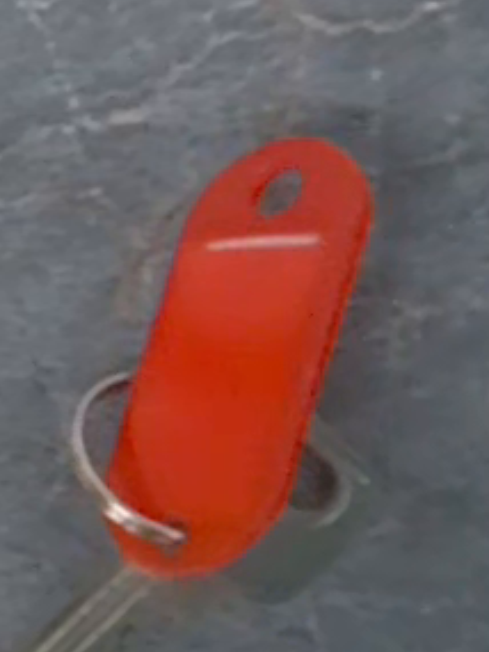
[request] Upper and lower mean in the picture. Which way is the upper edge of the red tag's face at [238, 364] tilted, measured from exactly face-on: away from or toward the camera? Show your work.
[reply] Normal (right, down, forward): [-0.43, -0.47, -0.78]
Result: Away
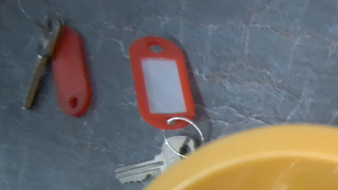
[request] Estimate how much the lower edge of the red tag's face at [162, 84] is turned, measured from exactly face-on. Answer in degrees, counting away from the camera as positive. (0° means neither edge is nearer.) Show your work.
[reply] Normal (right, down, forward): [-0.22, -0.63, -0.75]
Result: -42
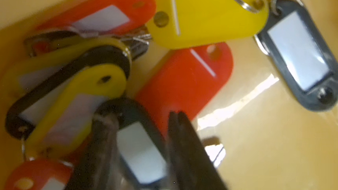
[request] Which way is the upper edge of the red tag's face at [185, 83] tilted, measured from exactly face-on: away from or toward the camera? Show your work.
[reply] Normal (right, down, forward): [0.12, 0.43, -0.90]
Result: Toward
